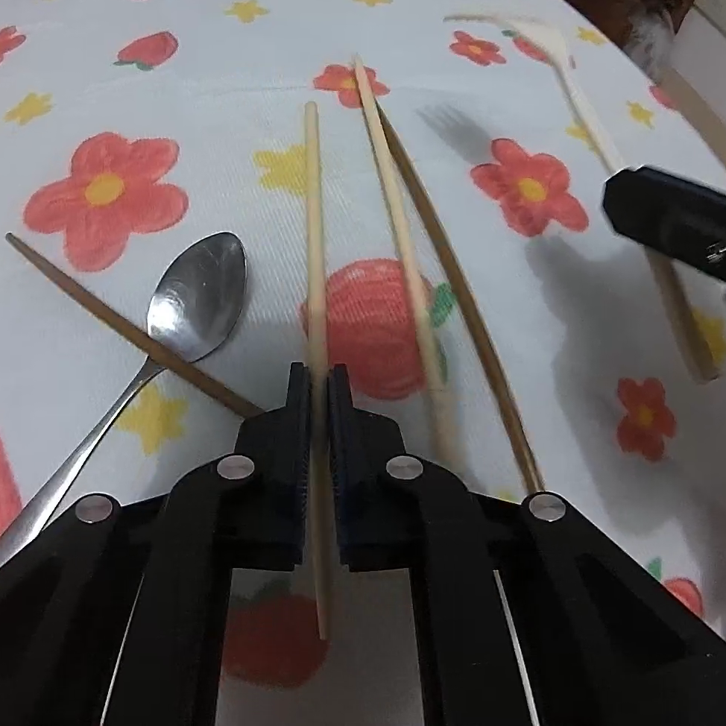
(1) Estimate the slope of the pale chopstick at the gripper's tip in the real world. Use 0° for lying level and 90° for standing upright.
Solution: 0 deg
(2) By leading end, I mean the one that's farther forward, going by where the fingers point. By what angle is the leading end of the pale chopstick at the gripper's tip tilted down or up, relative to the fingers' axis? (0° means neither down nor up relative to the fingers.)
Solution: 44 deg up
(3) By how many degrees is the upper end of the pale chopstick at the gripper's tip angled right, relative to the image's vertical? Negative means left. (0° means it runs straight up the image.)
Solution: -1
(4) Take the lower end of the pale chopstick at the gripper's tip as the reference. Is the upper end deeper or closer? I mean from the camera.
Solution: Deeper
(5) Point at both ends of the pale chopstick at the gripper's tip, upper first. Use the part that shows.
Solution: (312,102) and (323,639)
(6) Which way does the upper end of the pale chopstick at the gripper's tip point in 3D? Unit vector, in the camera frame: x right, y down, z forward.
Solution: [-0.06, -0.95, 0.31]
